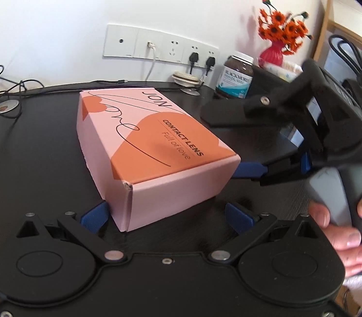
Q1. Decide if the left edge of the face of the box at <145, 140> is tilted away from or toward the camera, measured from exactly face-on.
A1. toward

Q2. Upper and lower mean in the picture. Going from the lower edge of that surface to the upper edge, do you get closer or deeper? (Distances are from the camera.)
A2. deeper

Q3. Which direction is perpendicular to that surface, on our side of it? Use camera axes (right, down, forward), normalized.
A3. (0.28, -0.75, -0.61)

